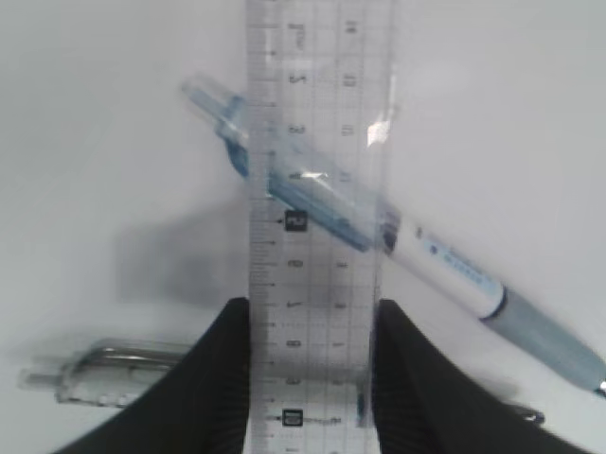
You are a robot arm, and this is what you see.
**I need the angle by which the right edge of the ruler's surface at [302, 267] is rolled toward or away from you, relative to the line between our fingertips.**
3 degrees toward

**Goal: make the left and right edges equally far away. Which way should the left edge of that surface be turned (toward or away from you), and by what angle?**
turn it 4 degrees toward me

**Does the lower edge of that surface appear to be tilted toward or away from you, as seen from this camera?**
away

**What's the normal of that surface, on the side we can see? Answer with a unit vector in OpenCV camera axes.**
[-0.06, 0.26, -0.96]

